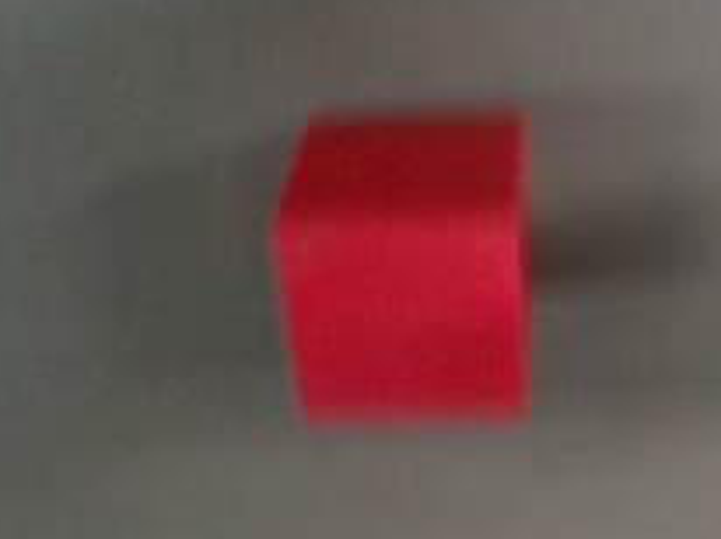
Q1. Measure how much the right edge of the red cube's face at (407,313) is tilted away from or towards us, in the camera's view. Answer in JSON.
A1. {"direction": "towards", "degrees": 6}

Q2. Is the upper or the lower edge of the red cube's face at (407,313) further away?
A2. The lower edge

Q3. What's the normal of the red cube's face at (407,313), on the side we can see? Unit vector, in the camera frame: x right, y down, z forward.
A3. x=-0.13, y=0.48, z=-0.87

